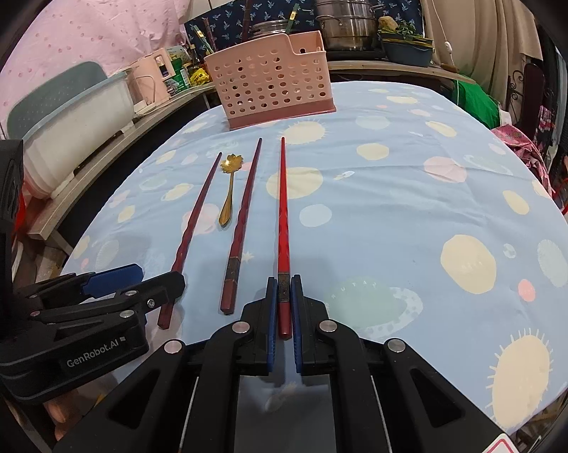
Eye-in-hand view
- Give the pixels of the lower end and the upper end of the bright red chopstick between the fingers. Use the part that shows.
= [284, 339] and [282, 137]
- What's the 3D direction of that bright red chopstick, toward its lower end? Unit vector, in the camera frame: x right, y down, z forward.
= x=0.01, y=0.70, z=-0.71
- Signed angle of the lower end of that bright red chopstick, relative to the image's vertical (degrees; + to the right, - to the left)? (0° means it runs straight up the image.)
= 0
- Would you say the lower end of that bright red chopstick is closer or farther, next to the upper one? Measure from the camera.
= Closer.
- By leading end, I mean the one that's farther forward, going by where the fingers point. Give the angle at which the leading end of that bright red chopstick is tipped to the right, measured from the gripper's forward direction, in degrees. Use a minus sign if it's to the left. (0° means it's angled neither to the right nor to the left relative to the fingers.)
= -1
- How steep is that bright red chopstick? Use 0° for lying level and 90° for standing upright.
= 2°.
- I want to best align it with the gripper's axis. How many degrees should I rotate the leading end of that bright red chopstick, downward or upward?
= Turn it 31° downward.
